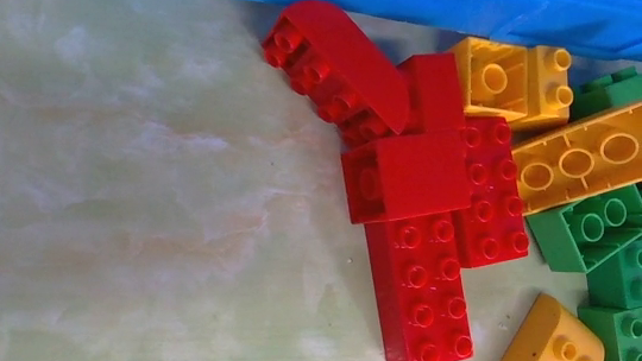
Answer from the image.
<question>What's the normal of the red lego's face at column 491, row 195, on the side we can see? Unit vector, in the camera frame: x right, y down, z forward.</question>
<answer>x=0.31, y=-0.10, z=-0.95</answer>
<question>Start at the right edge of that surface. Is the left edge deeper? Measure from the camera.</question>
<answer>no</answer>
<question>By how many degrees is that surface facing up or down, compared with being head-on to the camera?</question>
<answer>5 degrees up</answer>
